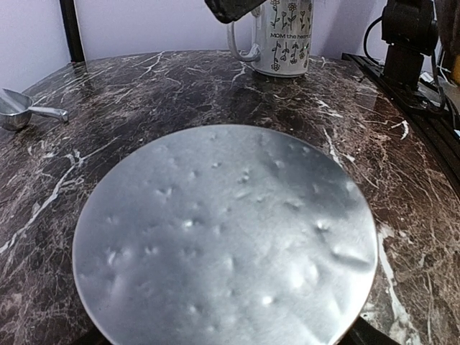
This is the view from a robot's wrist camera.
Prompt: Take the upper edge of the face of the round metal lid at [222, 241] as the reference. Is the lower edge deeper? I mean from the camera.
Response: No.

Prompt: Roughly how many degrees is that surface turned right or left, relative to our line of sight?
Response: Left by 3°.

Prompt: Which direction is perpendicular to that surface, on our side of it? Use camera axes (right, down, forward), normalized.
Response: (-0.02, -0.72, -0.69)

